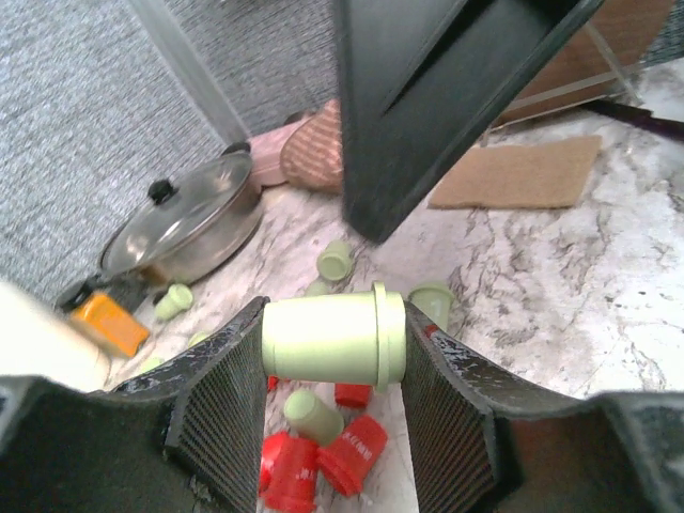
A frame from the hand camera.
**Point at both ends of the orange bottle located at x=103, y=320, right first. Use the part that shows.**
x=138, y=351 and x=67, y=288

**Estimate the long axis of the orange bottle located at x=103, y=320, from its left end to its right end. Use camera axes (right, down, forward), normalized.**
x=0.46, y=0.73, z=0.50

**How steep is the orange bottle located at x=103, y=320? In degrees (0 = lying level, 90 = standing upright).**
87 deg.

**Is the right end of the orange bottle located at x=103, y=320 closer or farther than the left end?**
Farther.

